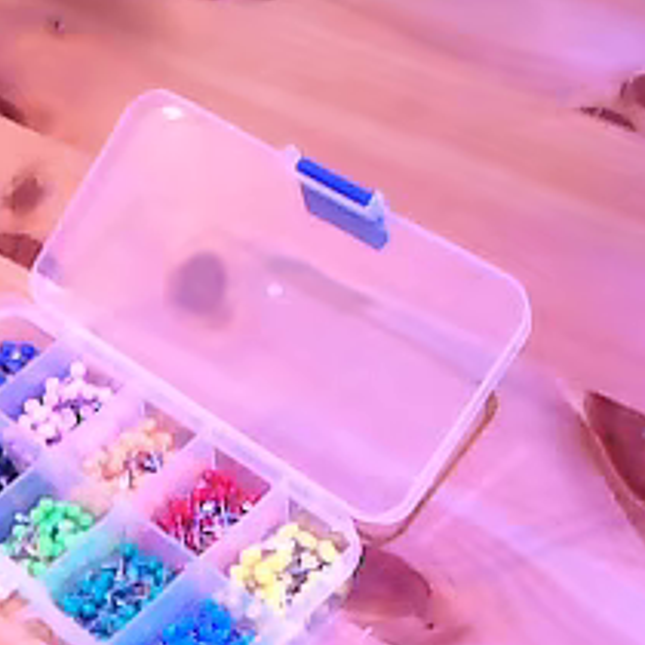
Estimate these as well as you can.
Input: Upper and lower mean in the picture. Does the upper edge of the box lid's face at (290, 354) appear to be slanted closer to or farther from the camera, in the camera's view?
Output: farther from the camera
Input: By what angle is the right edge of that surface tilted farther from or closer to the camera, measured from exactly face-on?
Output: 3 degrees closer to the camera
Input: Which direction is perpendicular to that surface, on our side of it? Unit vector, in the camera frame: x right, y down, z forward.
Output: [-0.02, -0.69, -0.72]
